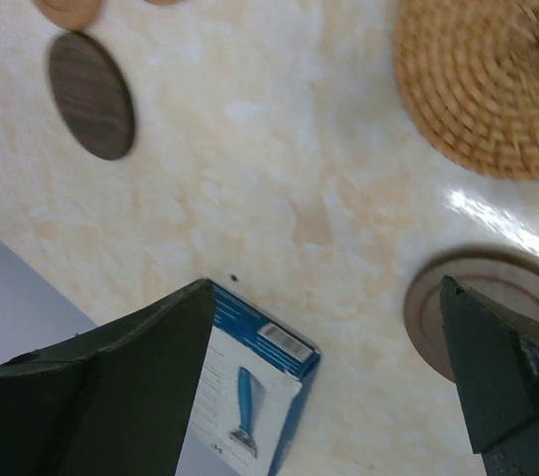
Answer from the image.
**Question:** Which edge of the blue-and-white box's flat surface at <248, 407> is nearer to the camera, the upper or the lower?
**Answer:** The upper edge

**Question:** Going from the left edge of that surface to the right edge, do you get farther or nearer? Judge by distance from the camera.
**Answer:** Nearer

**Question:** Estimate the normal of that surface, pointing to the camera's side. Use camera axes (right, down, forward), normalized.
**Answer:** [-0.57, 0.44, -0.69]

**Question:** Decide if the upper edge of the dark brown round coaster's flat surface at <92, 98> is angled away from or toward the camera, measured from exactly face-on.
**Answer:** Toward the camera

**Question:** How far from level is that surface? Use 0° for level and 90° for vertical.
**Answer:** 1 degree

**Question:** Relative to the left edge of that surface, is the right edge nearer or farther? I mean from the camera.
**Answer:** Nearer

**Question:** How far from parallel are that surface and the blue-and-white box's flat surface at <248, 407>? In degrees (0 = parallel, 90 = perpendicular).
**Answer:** 1 degree

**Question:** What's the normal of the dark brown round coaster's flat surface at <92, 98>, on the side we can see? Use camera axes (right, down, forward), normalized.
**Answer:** [-0.59, 0.42, -0.69]

